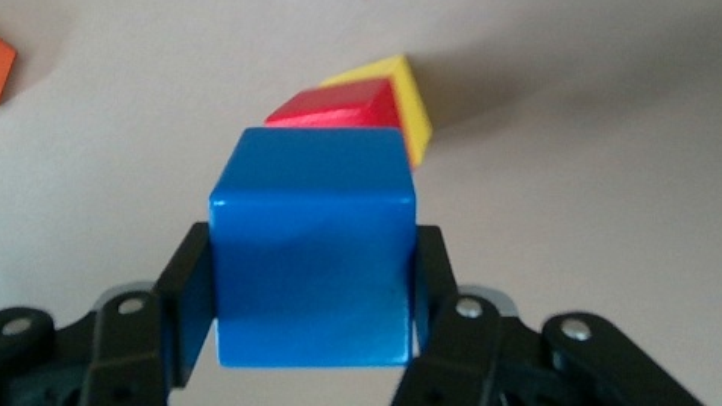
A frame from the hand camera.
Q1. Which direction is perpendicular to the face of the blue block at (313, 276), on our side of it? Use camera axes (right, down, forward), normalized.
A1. [-0.01, 0.40, -0.92]

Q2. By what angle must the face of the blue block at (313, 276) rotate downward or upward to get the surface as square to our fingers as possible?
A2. turn it 2 degrees upward

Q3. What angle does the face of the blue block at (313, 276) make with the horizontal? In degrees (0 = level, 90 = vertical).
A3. 13 degrees

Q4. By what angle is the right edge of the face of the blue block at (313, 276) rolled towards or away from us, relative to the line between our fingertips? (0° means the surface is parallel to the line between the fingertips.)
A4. 1 degree towards us

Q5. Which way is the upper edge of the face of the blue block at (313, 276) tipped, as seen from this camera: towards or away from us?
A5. towards us

